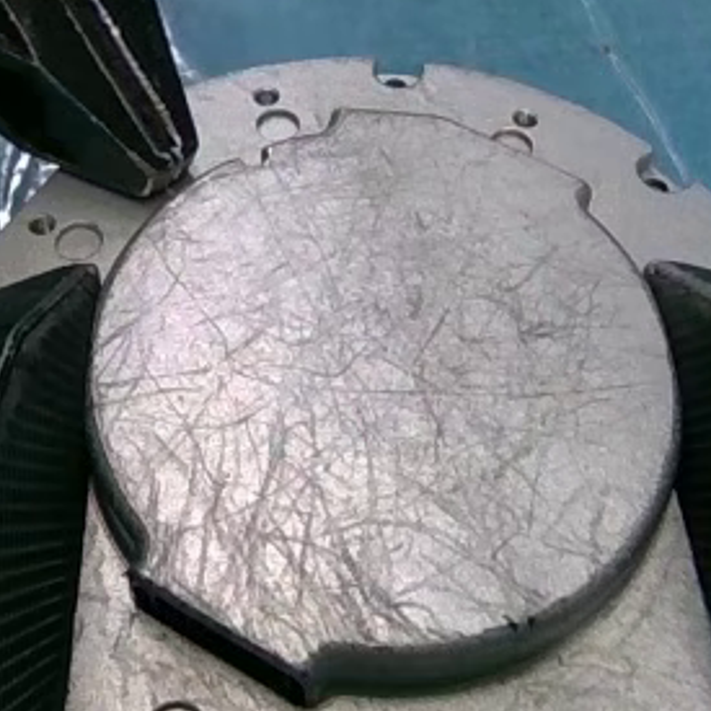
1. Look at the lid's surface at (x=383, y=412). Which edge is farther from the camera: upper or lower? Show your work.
Normal (right, down, forward): x=0.06, y=-0.56, z=-0.83
Result: the upper edge
